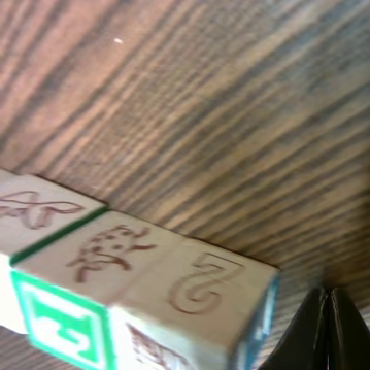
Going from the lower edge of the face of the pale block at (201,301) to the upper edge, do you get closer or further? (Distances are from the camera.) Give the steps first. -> Normal (right, down, forward): (-0.09, -0.81, -0.57)
Result: further
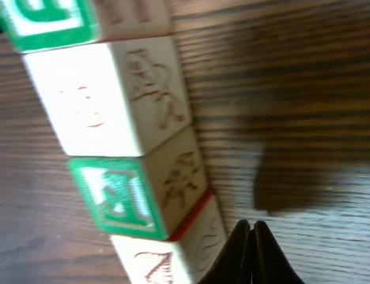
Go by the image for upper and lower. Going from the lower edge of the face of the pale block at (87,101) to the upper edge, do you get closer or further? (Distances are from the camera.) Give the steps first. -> Normal (right, down, forward): (-0.48, 0.40, -0.78)
Result: closer
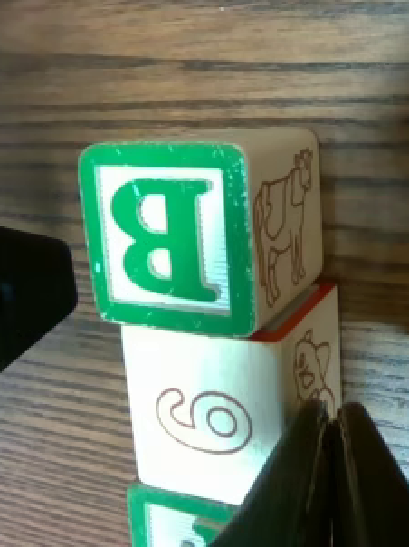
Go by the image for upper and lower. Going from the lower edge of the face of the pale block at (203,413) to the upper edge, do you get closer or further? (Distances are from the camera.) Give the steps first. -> Normal (right, down, forward): (-0.49, 0.29, -0.82)
Result: closer
